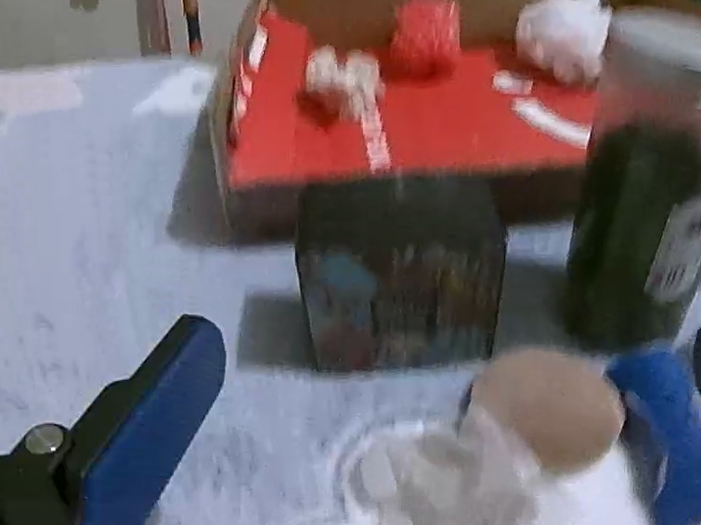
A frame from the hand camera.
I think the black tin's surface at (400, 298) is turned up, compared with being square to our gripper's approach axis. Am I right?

no

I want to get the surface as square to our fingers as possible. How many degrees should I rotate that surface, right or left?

turn it 11 degrees left

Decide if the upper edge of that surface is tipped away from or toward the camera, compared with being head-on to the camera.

toward

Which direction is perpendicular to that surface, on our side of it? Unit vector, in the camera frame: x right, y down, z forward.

(0.03, 0.65, -0.76)

